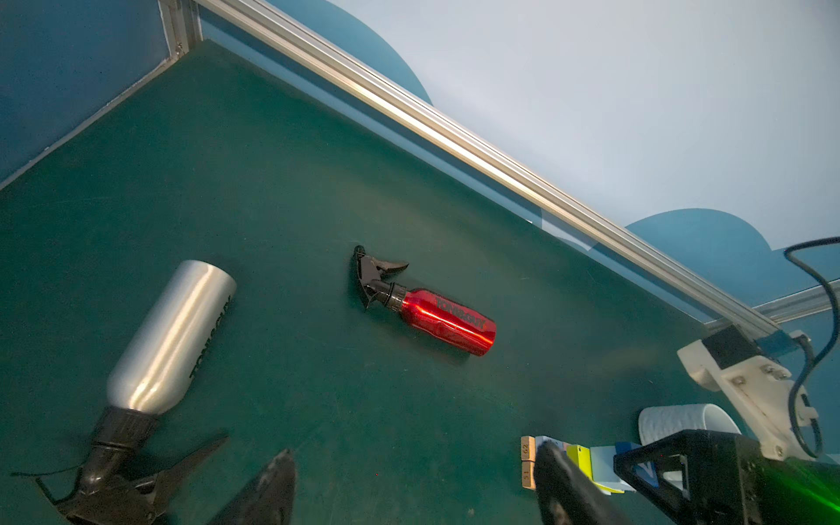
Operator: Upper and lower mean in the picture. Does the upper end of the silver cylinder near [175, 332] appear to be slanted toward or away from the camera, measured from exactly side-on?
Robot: Away from the camera
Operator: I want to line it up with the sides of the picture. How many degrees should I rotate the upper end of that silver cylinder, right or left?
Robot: Turn it left by 26°
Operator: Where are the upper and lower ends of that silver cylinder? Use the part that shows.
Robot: [209, 264] and [137, 412]
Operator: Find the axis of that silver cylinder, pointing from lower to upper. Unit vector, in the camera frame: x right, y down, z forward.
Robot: x=0.10, y=-0.83, z=0.55
